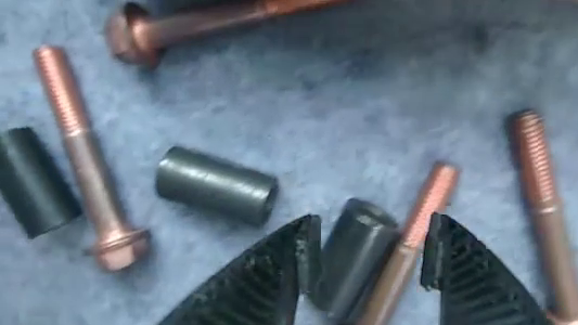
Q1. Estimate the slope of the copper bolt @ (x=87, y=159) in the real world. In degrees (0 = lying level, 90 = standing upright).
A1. 5 degrees

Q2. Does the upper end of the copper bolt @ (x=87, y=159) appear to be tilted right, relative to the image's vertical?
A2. Nope

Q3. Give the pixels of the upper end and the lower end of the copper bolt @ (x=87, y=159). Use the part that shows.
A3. (x=45, y=45) and (x=127, y=266)

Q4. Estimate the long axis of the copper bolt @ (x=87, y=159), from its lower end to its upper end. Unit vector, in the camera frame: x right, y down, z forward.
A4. x=-0.34, y=-0.94, z=-0.03

